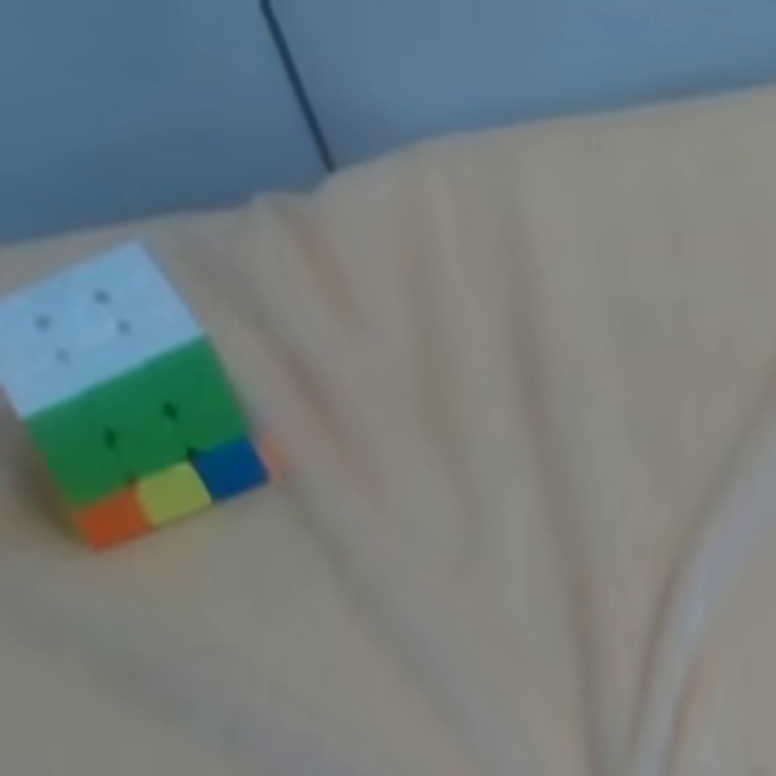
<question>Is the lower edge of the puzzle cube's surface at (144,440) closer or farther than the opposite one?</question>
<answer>farther</answer>
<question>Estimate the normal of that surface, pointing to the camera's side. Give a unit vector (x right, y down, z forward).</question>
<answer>[0.30, 0.49, -0.82]</answer>
